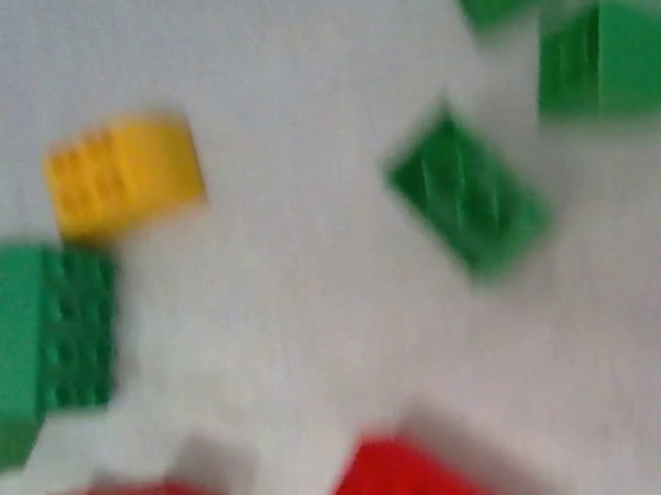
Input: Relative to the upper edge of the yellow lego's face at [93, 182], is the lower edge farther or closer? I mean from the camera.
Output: Closer
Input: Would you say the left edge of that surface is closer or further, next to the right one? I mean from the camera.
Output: Further
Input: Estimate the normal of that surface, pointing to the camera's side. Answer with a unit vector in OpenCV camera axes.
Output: x=-0.45, y=-0.17, z=-0.88
